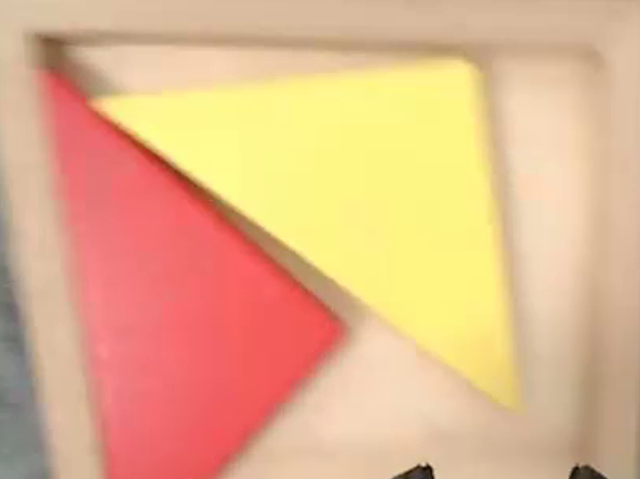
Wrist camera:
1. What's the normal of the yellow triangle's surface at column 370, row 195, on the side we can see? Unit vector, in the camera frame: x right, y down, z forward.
(-0.10, 0.08, -0.99)
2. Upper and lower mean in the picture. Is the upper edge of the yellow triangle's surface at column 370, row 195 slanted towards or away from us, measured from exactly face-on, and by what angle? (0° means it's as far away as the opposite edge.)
Towards us by 1°
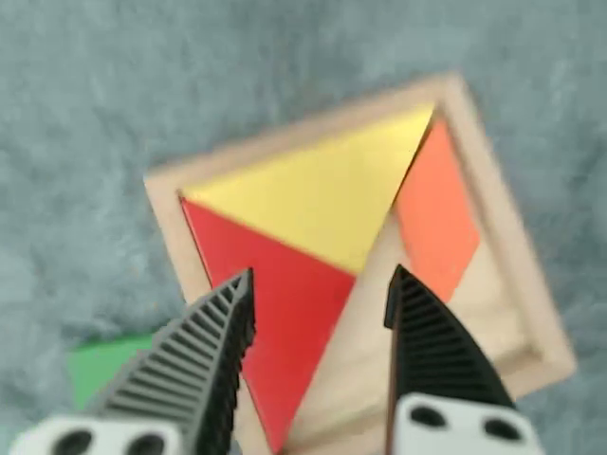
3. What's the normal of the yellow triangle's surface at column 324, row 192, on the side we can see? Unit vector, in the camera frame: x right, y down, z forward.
(0.02, -0.03, -1.00)
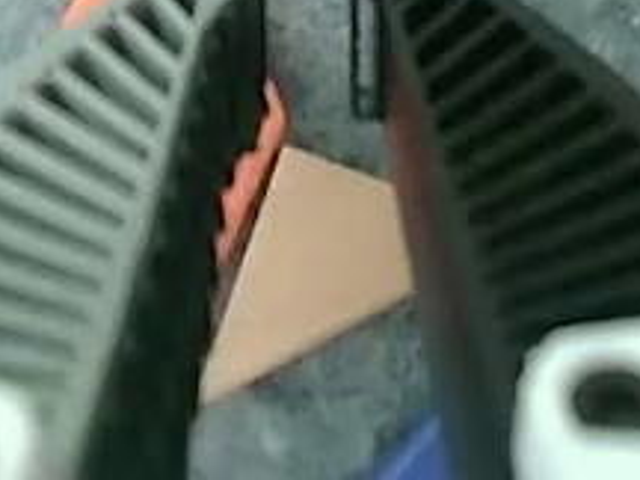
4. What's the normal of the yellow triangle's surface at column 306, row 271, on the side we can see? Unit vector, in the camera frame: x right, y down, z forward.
(0.00, 0.01, -1.00)
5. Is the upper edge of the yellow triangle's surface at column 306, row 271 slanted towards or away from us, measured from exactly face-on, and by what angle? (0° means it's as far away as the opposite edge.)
Towards us by 2°
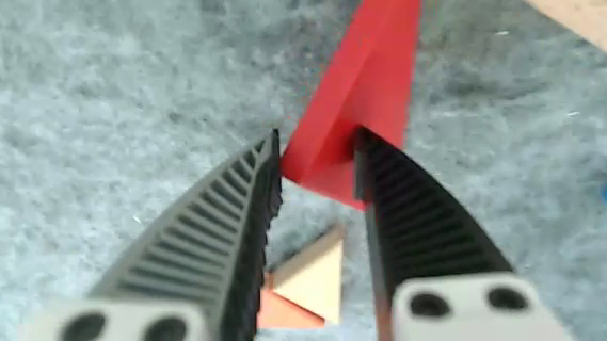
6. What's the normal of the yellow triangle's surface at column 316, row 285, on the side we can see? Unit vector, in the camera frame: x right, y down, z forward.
(0.10, 0.68, -0.72)
